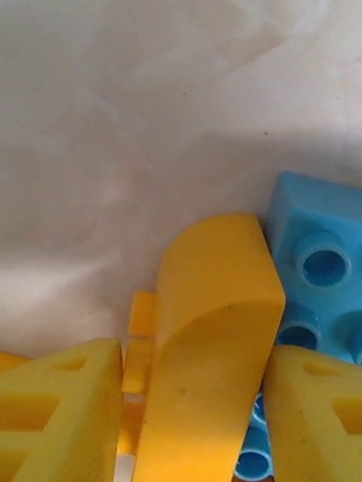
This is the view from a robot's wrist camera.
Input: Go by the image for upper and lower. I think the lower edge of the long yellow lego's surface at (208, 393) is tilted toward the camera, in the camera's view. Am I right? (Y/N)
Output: N
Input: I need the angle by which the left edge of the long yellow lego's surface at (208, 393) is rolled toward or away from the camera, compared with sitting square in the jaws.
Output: toward by 3°
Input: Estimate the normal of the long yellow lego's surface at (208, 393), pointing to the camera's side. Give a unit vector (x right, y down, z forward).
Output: (0.02, 0.47, -0.88)
